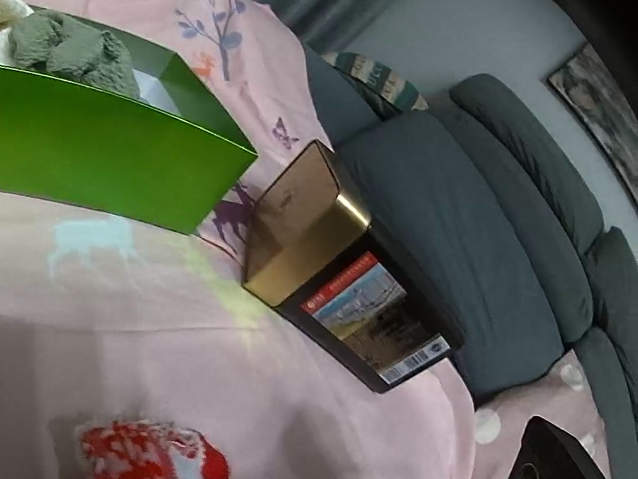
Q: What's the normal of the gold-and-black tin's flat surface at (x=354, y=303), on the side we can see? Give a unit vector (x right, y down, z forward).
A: [0.07, 0.47, -0.88]
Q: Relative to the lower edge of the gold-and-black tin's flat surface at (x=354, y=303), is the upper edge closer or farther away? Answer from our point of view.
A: Closer
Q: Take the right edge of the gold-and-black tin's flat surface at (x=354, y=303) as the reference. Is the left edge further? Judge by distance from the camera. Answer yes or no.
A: No
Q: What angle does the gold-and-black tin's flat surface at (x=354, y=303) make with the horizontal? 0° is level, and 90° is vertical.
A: 90°
